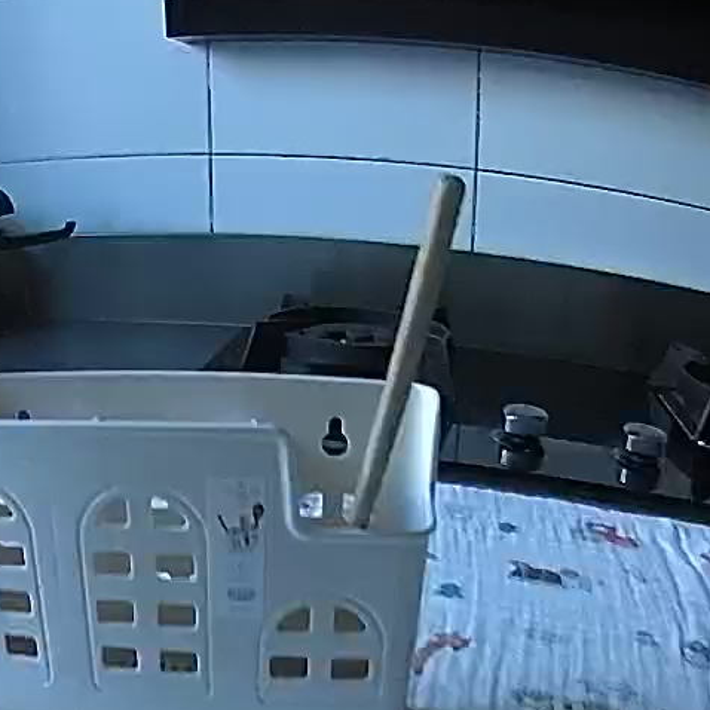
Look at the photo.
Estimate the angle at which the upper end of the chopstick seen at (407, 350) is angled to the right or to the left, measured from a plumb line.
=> Right by 10 degrees.
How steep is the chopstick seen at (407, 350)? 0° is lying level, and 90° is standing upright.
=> 62 degrees.
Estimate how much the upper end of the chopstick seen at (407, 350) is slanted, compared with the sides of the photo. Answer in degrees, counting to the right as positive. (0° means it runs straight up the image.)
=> 16
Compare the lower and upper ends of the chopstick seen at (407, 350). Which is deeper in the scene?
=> Lower.
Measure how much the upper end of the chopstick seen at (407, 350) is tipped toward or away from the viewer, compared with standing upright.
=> Toward by 26 degrees.
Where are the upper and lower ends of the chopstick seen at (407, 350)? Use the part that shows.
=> (453, 174) and (355, 527)
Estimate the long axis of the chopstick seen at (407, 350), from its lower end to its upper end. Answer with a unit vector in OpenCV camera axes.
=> x=0.18, y=-0.76, z=-0.63
